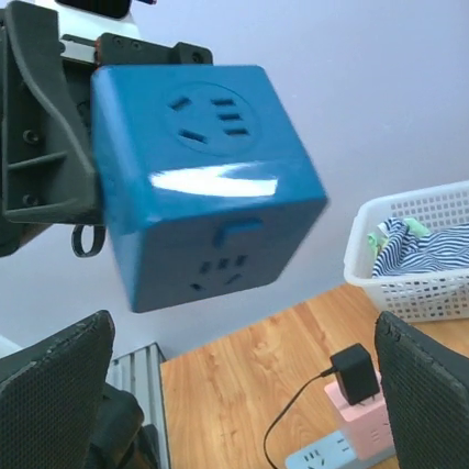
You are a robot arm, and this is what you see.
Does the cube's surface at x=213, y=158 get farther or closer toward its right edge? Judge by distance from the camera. farther
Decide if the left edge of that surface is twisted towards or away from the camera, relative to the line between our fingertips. towards
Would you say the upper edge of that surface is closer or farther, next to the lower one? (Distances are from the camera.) farther
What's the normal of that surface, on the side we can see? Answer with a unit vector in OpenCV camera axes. [0.25, -0.49, -0.84]
